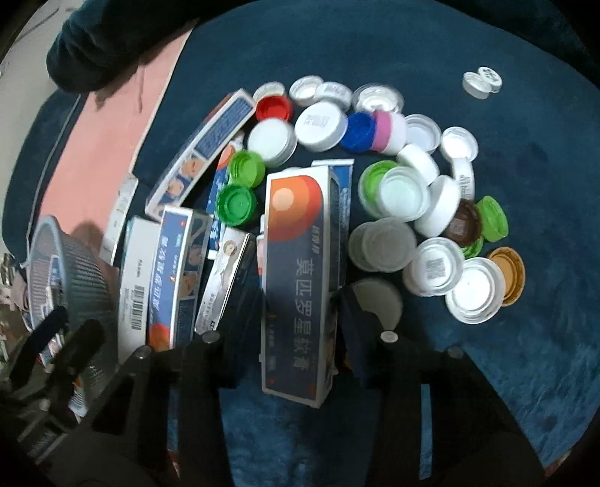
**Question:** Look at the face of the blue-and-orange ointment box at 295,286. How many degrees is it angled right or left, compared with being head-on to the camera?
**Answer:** Left by 23°

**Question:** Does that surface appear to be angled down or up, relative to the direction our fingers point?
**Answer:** Up

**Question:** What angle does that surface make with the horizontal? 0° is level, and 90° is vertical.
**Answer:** 8°

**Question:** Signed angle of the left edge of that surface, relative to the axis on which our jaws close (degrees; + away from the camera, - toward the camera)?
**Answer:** 23

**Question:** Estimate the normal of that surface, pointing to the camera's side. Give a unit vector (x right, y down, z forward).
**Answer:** x=-0.37, y=-0.14, z=-0.92

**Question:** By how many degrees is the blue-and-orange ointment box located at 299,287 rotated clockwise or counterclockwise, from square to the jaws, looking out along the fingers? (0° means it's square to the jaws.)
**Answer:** 0°

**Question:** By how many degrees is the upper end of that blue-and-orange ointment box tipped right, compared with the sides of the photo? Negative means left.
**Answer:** 1

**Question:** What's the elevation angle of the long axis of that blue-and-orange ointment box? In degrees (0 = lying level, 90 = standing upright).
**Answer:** 0°

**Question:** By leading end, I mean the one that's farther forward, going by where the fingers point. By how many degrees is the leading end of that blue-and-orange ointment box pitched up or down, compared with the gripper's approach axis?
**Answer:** Up by 66°

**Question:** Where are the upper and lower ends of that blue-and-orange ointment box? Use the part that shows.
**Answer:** 300,165 and 297,408

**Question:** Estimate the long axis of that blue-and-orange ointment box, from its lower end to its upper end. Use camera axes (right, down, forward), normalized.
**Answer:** x=0.01, y=-0.99, z=0.15

